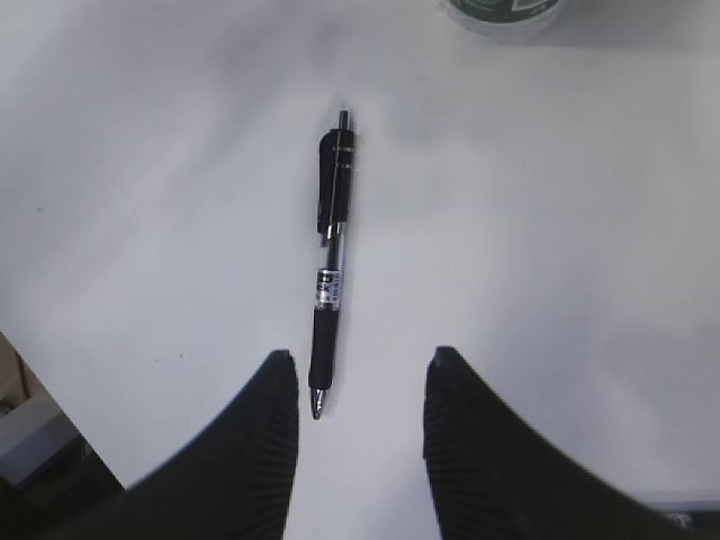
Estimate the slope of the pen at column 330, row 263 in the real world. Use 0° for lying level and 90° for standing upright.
1°
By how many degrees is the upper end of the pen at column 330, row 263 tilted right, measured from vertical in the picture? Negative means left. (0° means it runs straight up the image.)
4
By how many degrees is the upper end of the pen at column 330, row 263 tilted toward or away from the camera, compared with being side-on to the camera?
toward by 6°
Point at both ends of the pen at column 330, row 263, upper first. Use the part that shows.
column 340, row 110 and column 318, row 419
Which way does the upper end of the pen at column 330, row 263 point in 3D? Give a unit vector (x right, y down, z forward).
(0.07, -0.99, -0.10)
